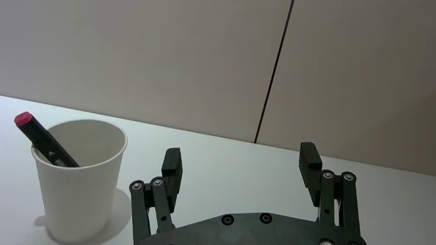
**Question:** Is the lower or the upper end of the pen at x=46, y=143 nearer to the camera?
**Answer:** the upper end

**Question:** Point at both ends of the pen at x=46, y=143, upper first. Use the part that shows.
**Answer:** x=18, y=115 and x=73, y=171

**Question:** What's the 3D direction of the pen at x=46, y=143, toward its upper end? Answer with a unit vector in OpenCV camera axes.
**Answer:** x=-0.34, y=-0.69, z=-0.64

